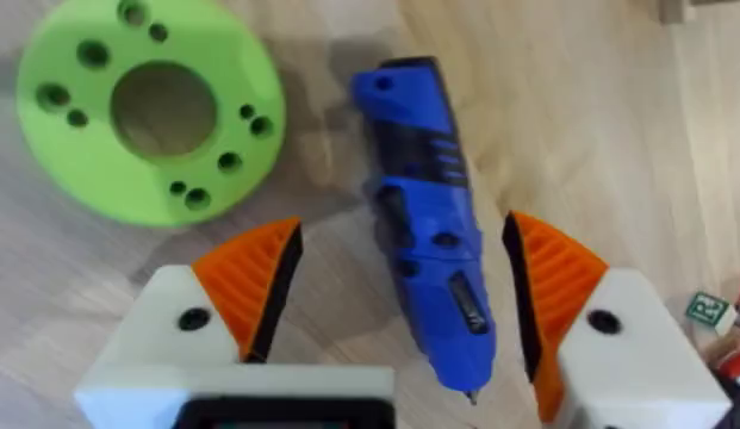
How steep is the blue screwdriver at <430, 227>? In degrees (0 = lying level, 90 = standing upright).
2°
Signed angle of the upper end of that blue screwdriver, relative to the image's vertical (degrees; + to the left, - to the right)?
12
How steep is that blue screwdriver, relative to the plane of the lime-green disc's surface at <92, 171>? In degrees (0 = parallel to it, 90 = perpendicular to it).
3°
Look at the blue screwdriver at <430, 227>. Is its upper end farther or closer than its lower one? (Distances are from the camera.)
closer
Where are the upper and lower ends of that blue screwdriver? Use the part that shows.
<396, 59> and <467, 405>
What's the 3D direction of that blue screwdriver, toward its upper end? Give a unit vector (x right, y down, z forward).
[-0.24, -0.88, -0.41]
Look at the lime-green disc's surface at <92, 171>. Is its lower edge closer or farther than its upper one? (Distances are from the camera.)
farther
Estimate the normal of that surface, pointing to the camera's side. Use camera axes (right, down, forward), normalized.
[0.42, 0.34, -0.84]
